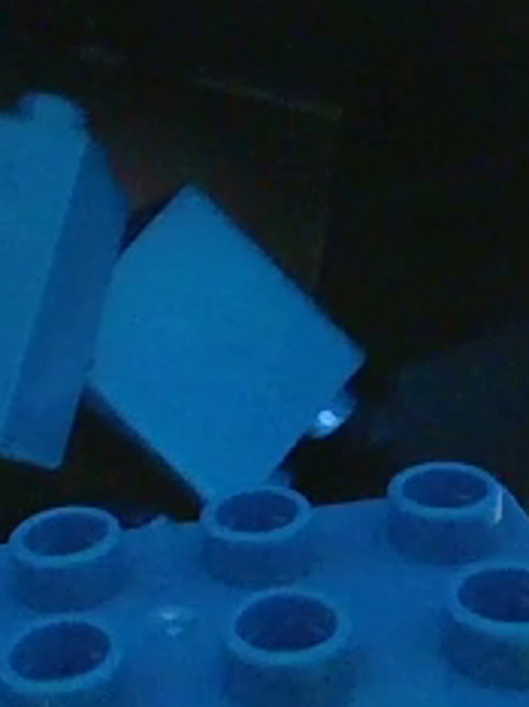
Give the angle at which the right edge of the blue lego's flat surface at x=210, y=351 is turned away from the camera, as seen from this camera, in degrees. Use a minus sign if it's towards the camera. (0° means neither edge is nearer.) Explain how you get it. Normal (right, down, forward): [0.34, -0.02, -0.94]
Result: 17
